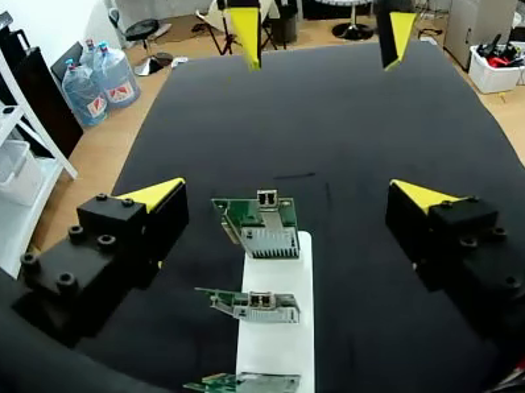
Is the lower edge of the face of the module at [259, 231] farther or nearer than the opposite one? farther
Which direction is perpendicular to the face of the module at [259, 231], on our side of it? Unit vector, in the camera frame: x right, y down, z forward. (-0.06, 0.82, -0.57)
